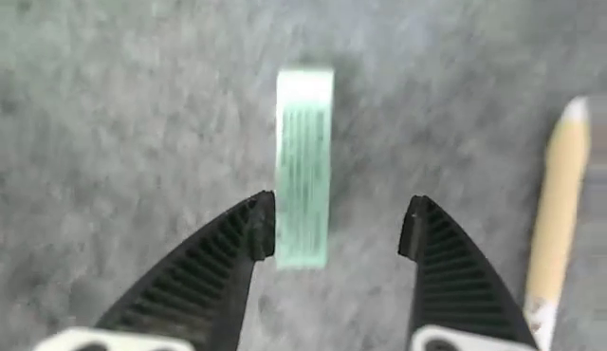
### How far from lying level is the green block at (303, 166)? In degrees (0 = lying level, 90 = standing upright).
1°.

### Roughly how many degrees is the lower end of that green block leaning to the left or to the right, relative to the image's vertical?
2° left.

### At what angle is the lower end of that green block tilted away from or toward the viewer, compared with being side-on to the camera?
17° away.

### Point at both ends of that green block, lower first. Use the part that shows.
(299, 269) and (308, 66)

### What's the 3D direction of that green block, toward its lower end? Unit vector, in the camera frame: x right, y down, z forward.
x=-0.04, y=0.95, z=0.30

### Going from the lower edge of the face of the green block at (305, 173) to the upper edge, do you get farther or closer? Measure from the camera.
Closer.

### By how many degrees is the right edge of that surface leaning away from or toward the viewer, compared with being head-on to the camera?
5° away.

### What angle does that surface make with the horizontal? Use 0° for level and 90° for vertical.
3°.

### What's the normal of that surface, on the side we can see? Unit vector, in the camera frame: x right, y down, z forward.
x=0.08, y=0.30, z=-0.95

